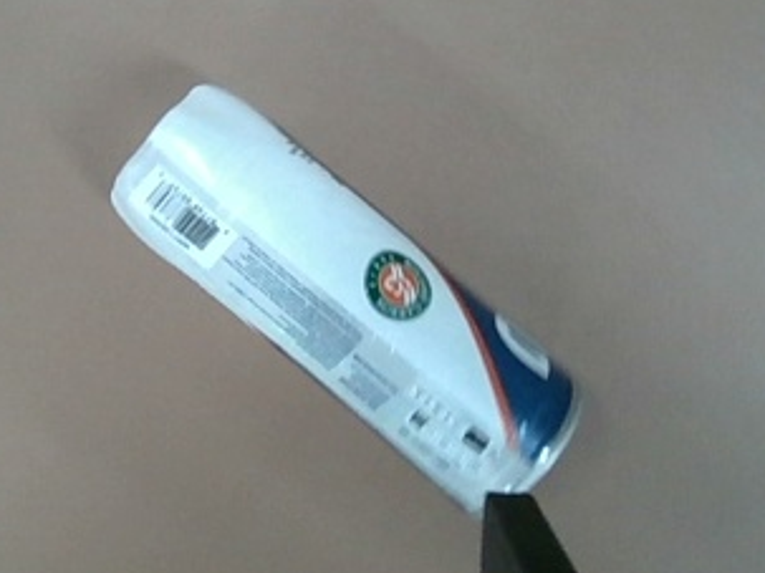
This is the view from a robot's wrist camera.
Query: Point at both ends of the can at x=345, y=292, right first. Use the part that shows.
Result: x=549, y=468 and x=154, y=128
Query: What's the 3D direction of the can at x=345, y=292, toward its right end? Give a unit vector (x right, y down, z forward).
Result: (0.74, 0.64, 0.18)
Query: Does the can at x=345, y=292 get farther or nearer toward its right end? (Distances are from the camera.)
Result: Farther
